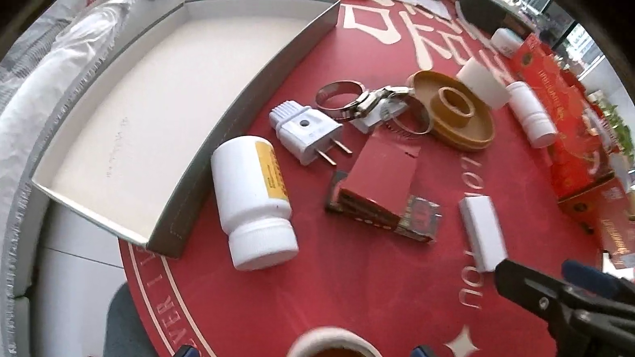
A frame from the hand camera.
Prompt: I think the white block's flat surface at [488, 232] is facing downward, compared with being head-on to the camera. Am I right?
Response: No.

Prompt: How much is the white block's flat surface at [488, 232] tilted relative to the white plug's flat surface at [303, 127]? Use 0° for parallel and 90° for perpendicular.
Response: 4°.

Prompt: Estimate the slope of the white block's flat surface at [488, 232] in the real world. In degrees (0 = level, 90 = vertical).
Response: 3°.

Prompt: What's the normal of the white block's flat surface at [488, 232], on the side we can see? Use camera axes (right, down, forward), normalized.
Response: x=0.01, y=-0.48, z=-0.88

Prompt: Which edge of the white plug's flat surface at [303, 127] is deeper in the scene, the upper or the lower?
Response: Upper.

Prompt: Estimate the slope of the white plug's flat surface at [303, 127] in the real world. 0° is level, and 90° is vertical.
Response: 6°.

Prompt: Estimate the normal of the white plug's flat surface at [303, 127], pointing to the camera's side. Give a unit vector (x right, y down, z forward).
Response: x=-0.01, y=-0.54, z=-0.84

